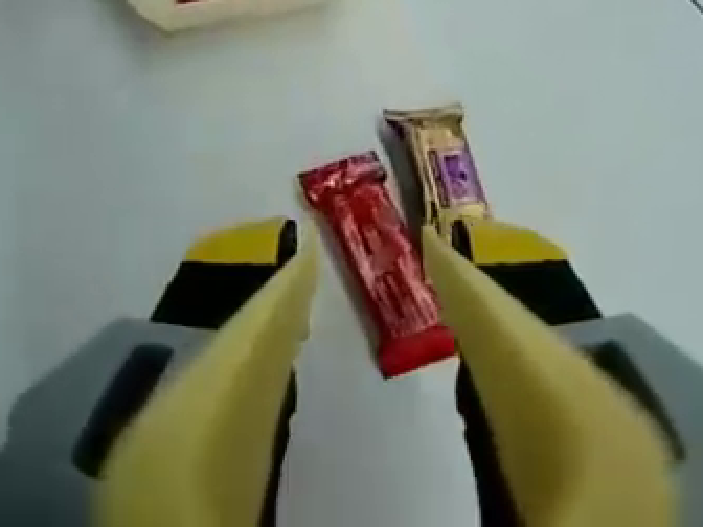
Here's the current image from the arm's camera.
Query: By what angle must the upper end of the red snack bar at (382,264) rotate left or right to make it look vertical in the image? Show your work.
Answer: Ends: upper (338,160); lower (429,365)
Result: Turn it right by 24 degrees.
